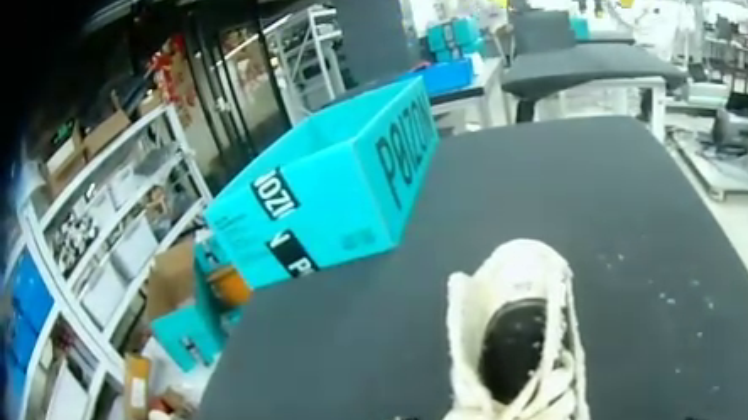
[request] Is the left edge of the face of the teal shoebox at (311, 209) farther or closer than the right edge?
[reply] farther
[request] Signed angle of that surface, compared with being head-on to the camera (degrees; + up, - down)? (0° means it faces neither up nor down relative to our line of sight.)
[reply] -33
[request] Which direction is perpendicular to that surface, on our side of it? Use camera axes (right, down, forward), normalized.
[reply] (-0.24, 0.51, -0.83)
